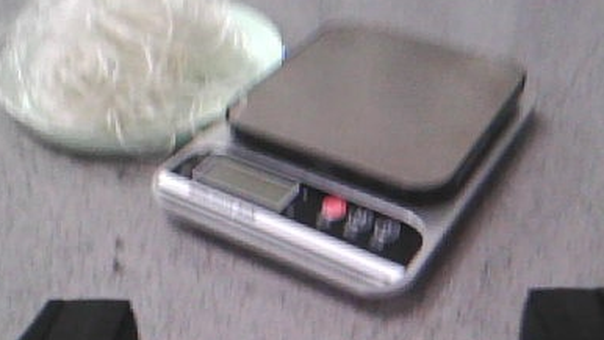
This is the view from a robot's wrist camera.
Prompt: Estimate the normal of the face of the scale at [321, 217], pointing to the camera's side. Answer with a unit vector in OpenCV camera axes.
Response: [-0.06, -0.73, -0.68]

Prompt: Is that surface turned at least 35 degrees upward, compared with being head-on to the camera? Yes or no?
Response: Yes

